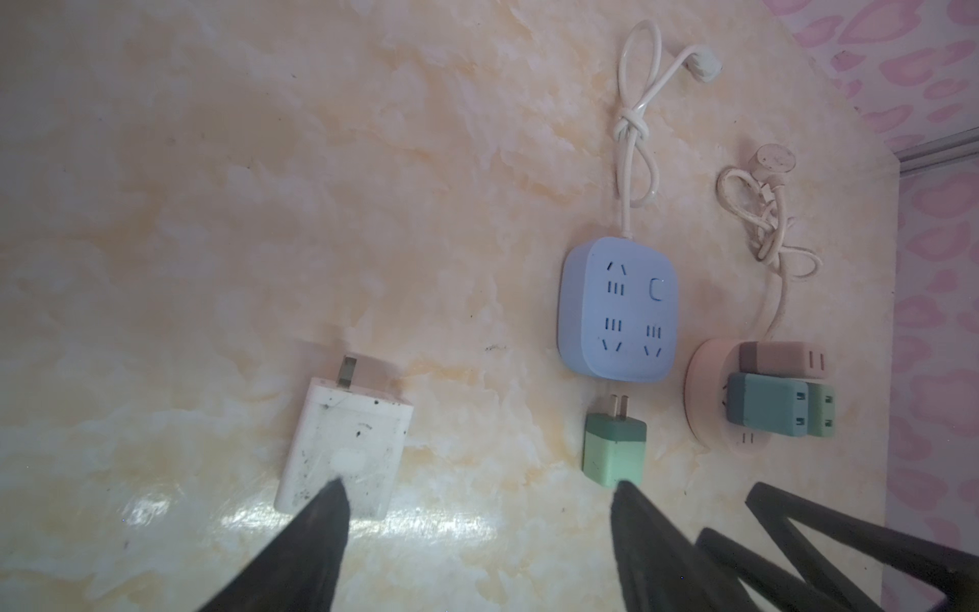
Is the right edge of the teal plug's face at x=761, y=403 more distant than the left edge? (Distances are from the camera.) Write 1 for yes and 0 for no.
0
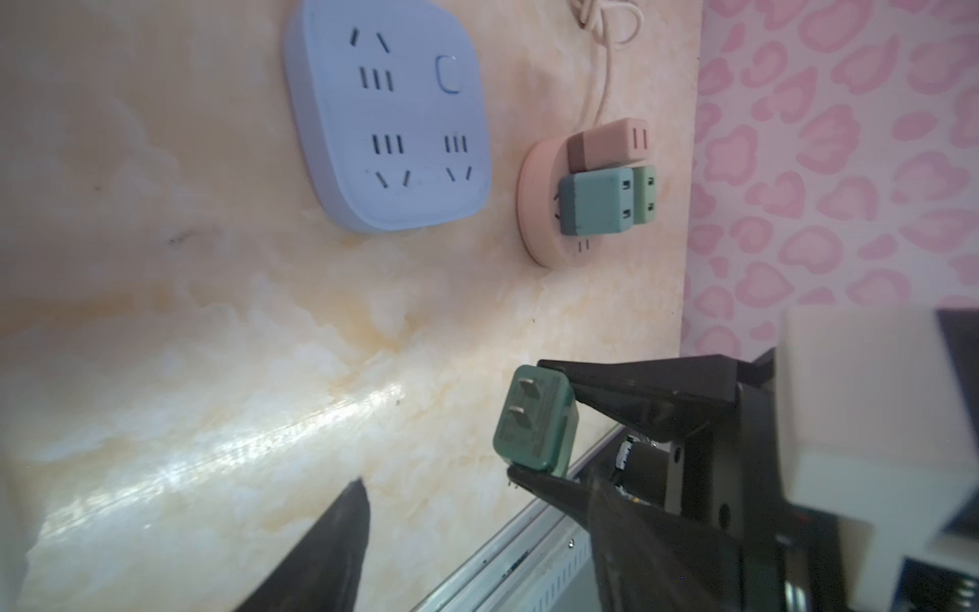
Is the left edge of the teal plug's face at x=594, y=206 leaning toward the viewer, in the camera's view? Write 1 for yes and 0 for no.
0
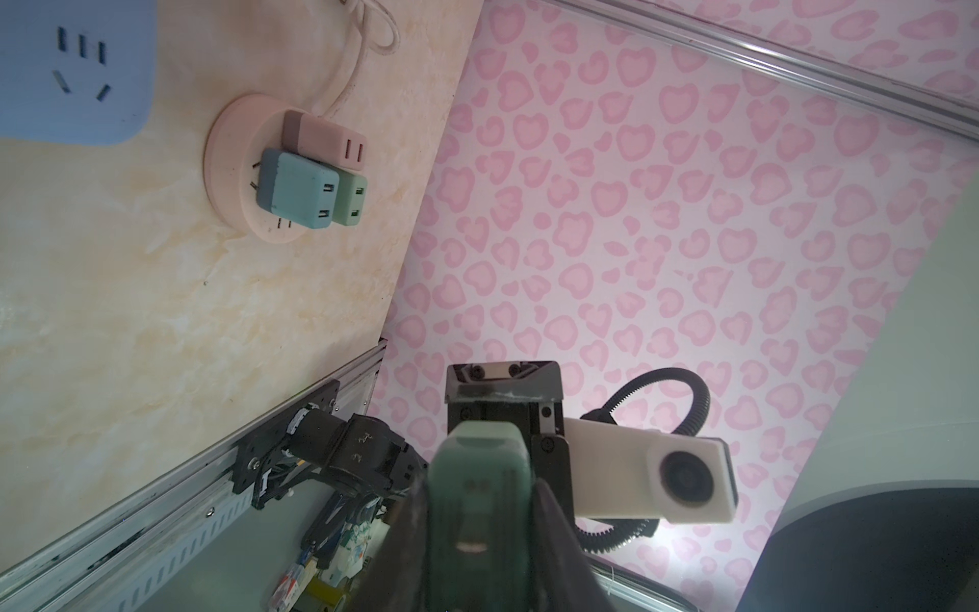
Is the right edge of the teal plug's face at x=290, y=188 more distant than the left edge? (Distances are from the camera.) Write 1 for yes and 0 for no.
0
